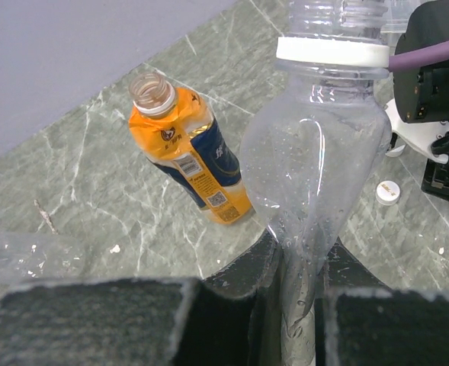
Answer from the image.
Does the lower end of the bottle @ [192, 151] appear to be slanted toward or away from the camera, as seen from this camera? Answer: away
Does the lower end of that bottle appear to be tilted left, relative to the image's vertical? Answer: nope
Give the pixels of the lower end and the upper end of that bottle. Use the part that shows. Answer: [237, 219] and [141, 74]
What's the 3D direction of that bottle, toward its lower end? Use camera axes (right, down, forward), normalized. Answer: x=0.34, y=0.57, z=0.75
